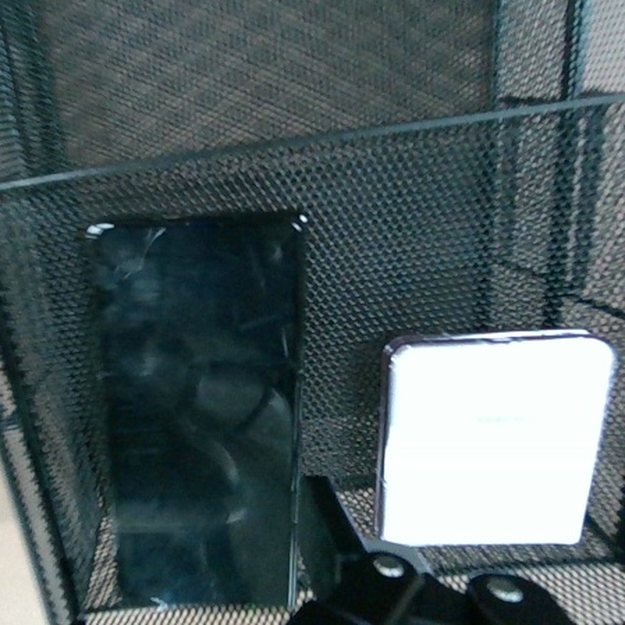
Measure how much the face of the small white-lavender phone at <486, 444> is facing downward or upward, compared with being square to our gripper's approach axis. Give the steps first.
Normal (right, down, forward): [0.18, 0.34, -0.92]
Fingers: [-0.24, -0.15, 0.96]
Result: 11 degrees down
